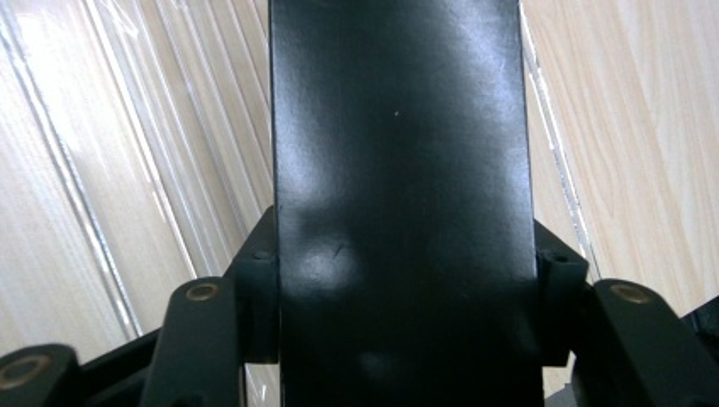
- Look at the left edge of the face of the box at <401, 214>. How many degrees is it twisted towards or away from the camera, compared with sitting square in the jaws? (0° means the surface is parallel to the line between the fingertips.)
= 0 degrees
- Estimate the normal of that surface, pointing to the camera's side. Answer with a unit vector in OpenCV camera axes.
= (0.01, -0.02, -1.00)
